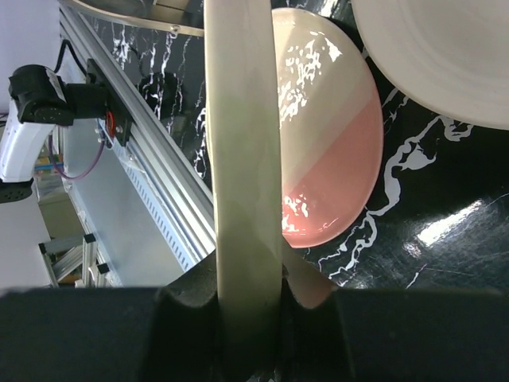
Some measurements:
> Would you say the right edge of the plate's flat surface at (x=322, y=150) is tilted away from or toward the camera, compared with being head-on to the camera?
toward
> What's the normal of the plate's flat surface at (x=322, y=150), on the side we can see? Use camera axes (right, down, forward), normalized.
x=-0.76, y=0.19, z=-0.62
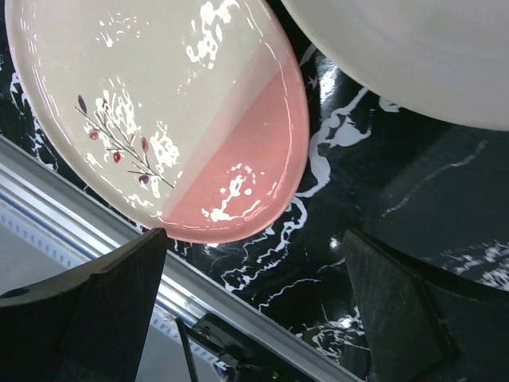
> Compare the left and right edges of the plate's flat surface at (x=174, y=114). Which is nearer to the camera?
right
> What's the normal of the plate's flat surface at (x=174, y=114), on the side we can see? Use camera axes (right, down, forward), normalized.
x=-0.37, y=0.55, z=-0.75
